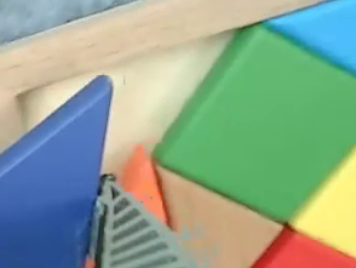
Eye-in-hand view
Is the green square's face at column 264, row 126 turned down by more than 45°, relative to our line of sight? no
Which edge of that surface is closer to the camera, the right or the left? left
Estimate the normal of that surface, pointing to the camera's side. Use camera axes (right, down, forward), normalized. x=0.26, y=0.39, z=-0.88
